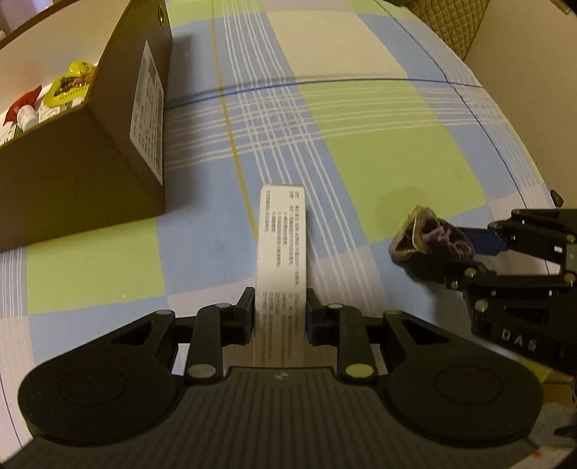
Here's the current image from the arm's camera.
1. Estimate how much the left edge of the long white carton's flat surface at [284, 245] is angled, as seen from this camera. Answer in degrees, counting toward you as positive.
6
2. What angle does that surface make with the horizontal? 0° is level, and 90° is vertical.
2 degrees
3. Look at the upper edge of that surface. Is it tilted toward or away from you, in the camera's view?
Away
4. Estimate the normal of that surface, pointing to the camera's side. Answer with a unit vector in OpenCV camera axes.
[0.12, -0.32, -0.94]
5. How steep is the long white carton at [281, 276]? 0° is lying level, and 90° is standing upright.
2 degrees
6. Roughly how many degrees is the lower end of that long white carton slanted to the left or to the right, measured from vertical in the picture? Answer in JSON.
{"direction": "left", "degrees": 2}
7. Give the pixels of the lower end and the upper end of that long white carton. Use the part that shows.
[277, 367] and [284, 184]
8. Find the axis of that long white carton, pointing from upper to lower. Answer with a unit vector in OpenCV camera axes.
[-0.03, 0.96, -0.27]
